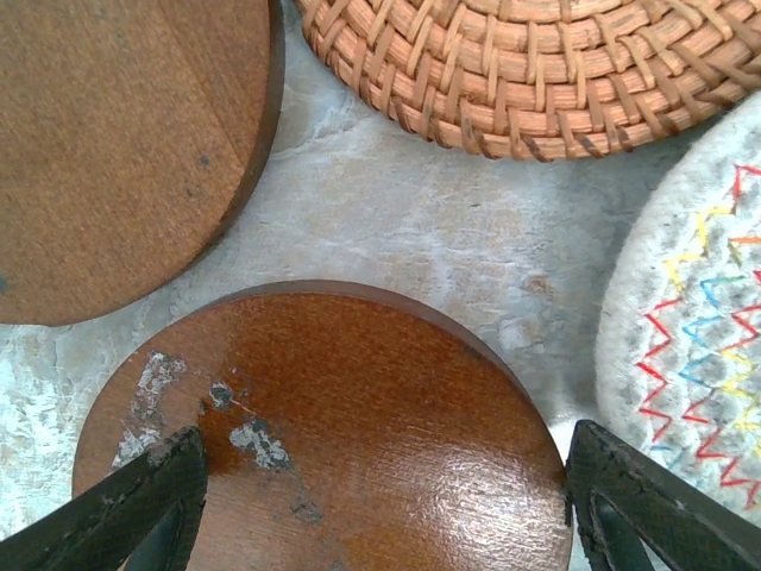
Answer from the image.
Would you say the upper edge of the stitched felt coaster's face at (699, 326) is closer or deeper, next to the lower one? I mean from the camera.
closer

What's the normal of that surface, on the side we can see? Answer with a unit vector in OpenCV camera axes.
(0.00, 0.21, -0.98)

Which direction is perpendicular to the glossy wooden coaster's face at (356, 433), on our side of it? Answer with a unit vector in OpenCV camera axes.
(-0.07, 0.19, -0.98)

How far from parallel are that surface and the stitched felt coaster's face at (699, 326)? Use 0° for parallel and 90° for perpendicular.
4 degrees

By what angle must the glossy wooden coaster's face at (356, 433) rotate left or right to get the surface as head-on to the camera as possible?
turn it 8 degrees right

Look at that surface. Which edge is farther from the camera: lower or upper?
lower

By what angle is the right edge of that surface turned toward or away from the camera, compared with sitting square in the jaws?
4 degrees toward

